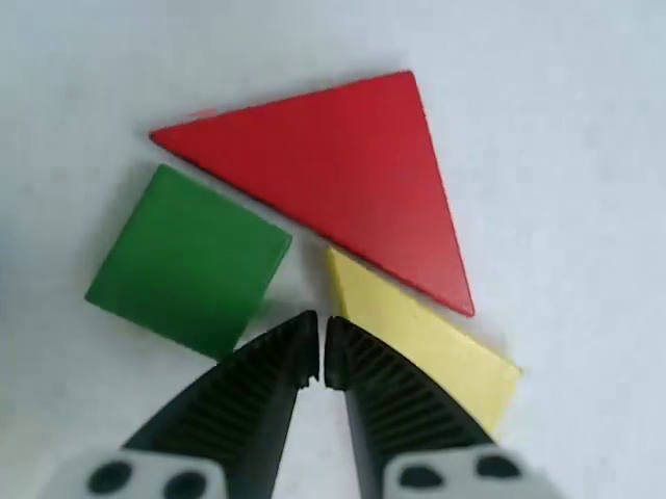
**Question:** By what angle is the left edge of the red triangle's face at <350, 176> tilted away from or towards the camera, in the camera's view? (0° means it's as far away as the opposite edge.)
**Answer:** 16 deg towards the camera

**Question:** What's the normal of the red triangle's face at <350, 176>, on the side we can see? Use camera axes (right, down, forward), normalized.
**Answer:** [0.24, 0.09, -0.97]

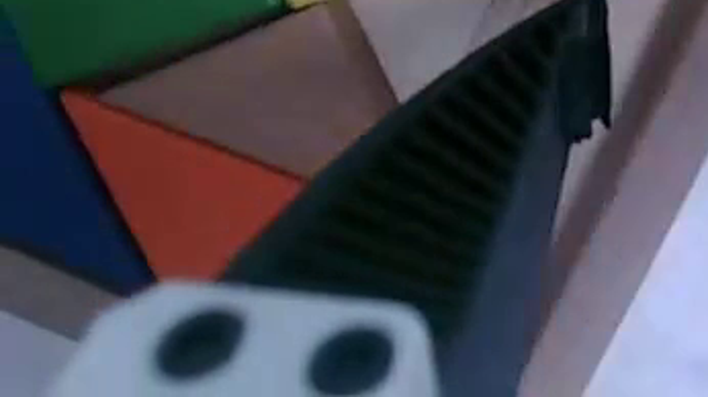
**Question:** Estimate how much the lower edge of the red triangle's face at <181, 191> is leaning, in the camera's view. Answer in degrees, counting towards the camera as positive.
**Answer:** -28

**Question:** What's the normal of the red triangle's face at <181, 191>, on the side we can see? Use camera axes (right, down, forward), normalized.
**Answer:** [-0.29, 0.45, -0.84]

